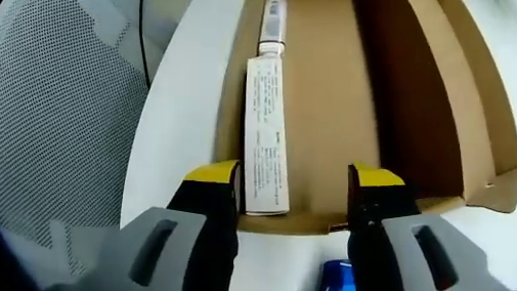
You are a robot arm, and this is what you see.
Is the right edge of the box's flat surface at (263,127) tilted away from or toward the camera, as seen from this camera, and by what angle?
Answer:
toward by 7°
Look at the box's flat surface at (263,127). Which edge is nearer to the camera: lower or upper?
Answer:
lower
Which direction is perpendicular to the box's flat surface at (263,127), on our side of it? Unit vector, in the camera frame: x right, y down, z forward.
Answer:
x=-0.14, y=-0.22, z=-0.97
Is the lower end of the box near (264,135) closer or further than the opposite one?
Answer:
closer
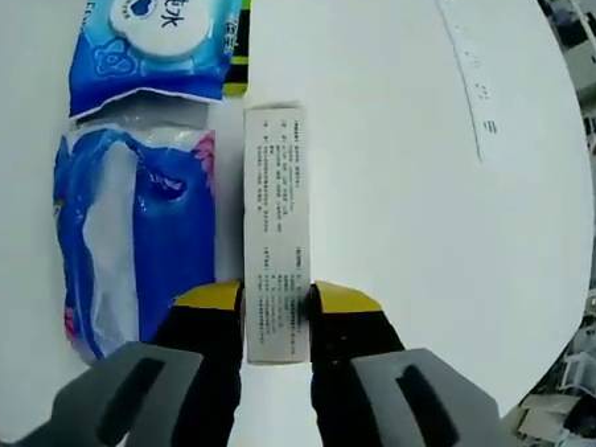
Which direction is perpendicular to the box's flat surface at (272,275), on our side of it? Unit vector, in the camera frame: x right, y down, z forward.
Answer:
x=0.09, y=-0.15, z=-0.99
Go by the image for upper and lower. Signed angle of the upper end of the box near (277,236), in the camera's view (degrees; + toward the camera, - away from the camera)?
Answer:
-4
